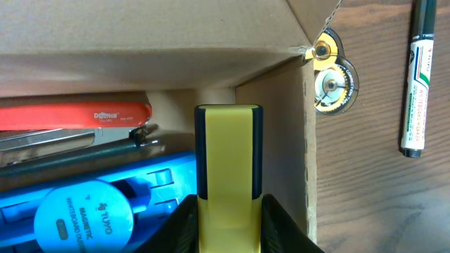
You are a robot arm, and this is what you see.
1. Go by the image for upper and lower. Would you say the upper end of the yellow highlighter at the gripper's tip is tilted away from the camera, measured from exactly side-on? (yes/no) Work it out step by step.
Ends: upper 229,104; lower 229,252
Axis, lower to upper (right, down, forward): x=0.00, y=-1.00, z=-0.10
Result: no
